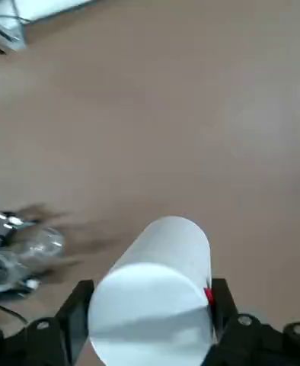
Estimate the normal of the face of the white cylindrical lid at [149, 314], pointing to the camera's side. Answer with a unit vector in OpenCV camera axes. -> x=-0.16, y=0.13, z=-0.98
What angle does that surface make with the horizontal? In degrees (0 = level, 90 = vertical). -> 4 deg
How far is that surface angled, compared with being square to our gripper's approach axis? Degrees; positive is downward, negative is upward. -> 1
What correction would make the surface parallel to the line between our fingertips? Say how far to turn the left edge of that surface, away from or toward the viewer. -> turn it 5 deg toward the viewer
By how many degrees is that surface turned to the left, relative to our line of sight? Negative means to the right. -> 10
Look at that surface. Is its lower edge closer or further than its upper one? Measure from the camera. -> further
